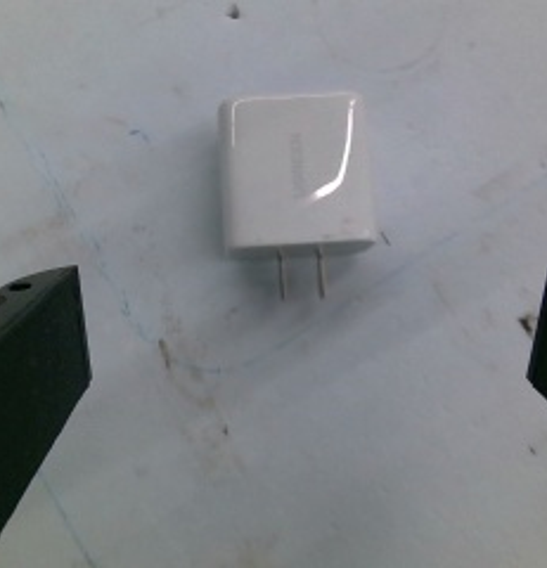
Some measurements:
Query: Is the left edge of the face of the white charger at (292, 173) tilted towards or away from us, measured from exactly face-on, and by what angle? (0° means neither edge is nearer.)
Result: Towards us by 3°.
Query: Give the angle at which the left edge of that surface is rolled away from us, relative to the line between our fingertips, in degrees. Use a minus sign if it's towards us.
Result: 0
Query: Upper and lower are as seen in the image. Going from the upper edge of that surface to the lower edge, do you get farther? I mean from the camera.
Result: No.
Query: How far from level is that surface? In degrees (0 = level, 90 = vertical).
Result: 1°.
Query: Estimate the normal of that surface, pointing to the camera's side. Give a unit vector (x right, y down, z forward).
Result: (0.02, -0.11, -0.99)
